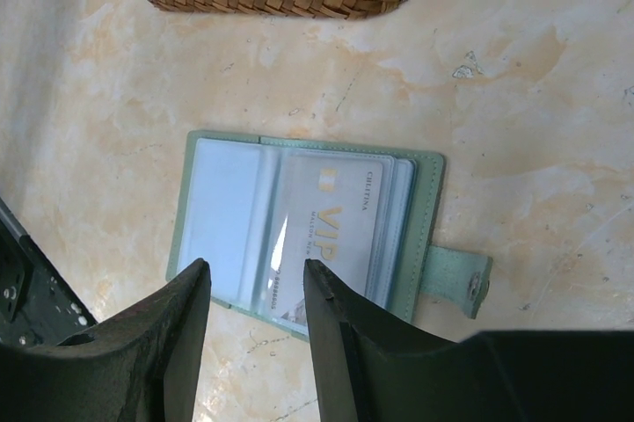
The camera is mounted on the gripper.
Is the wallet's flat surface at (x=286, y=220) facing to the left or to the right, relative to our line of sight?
left
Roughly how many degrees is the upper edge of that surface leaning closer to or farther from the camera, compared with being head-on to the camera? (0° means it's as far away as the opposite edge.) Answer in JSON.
{"direction": "farther", "degrees": 1}
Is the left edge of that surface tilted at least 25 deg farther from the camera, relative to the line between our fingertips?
yes
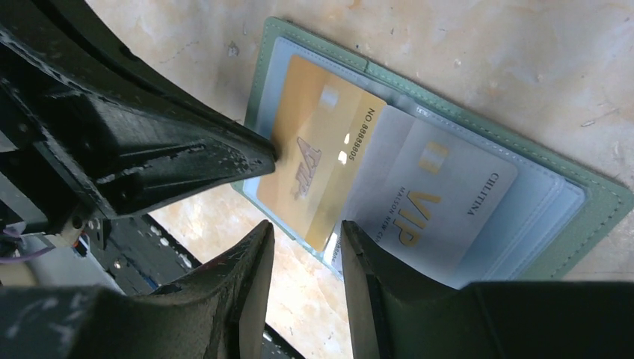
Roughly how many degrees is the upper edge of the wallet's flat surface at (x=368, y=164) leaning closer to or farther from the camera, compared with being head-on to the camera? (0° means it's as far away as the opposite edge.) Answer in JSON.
{"direction": "closer", "degrees": 11}
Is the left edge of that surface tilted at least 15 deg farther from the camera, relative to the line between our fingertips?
yes
